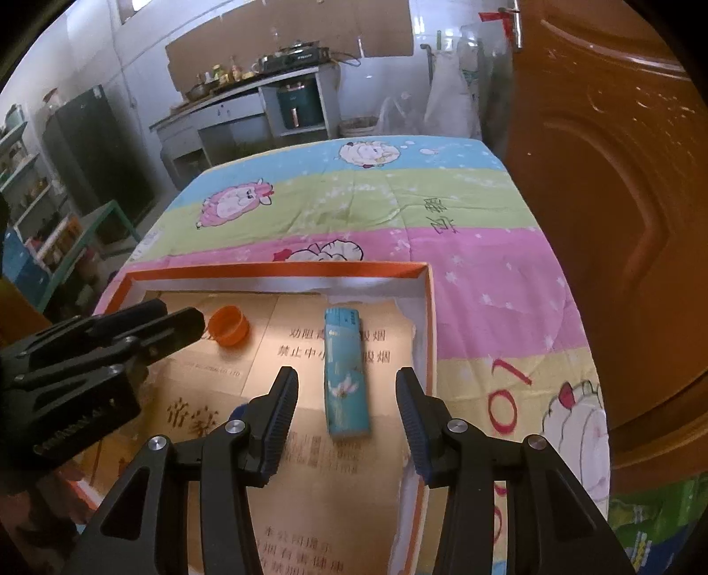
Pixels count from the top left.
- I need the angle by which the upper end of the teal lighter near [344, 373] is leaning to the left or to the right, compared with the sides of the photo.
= 2° to the left
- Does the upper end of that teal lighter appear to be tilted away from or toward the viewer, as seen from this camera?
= Away from the viewer
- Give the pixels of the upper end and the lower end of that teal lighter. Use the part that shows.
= [342, 307] and [347, 438]
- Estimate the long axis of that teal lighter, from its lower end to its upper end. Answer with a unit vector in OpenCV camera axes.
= (-0.05, -0.73, 0.68)
